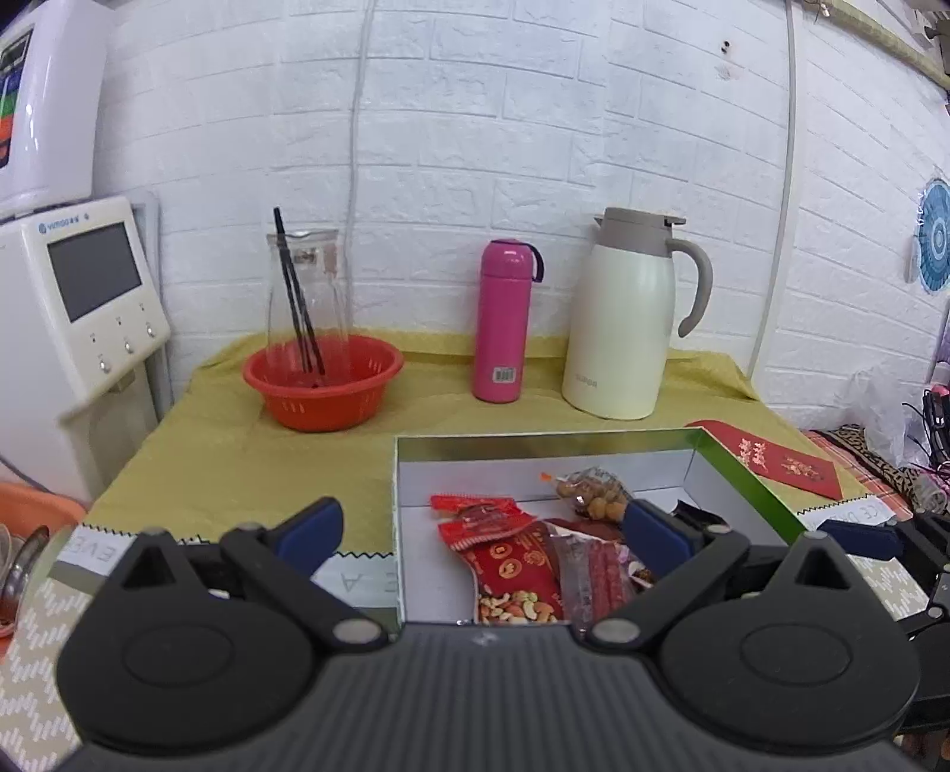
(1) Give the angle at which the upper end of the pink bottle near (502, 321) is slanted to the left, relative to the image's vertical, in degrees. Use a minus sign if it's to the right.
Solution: -6
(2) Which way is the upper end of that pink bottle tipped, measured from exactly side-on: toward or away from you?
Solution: Toward me.
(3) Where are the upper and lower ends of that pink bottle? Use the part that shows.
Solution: (511, 239) and (493, 402)
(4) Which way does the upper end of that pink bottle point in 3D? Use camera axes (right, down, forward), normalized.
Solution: x=0.09, y=-0.94, z=-0.32
